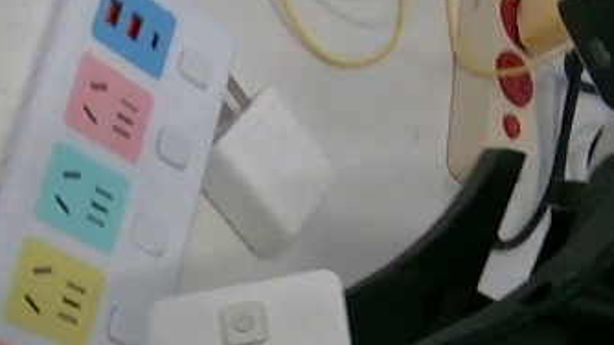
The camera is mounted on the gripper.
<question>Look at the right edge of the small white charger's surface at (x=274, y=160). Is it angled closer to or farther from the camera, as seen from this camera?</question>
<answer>farther from the camera</answer>
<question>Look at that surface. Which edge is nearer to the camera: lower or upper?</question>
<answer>the lower edge</answer>
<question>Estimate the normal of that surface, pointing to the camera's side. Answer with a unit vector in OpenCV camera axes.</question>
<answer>(0.65, -0.34, -0.68)</answer>
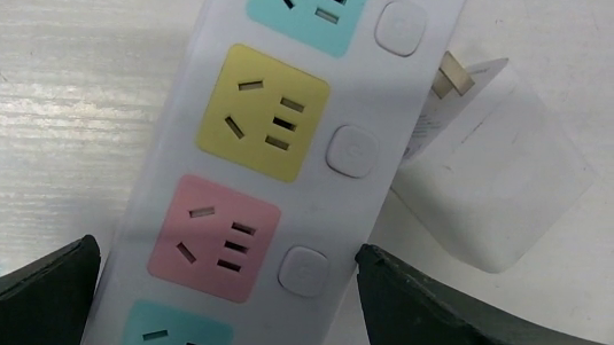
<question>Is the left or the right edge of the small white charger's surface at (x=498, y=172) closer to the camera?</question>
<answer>the left edge</answer>
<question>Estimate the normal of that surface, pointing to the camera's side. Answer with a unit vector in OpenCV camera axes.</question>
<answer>(0.29, 0.07, -0.95)</answer>
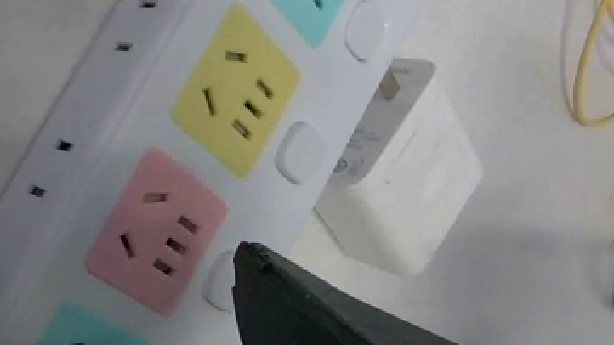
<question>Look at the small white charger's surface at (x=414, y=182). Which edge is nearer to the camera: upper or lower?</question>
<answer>the upper edge</answer>
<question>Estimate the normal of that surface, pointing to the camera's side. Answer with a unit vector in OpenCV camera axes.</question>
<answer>(0.76, 0.20, -0.61)</answer>
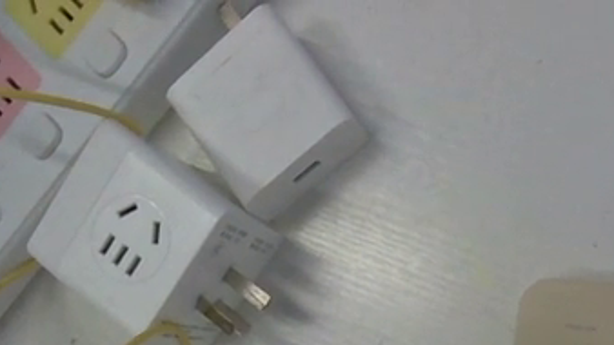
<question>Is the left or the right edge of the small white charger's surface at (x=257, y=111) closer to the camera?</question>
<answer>the right edge</answer>
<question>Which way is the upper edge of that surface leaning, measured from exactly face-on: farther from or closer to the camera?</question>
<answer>farther from the camera</answer>
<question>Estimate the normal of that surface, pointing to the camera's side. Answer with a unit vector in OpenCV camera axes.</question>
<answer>(-0.29, -0.25, -0.92)</answer>
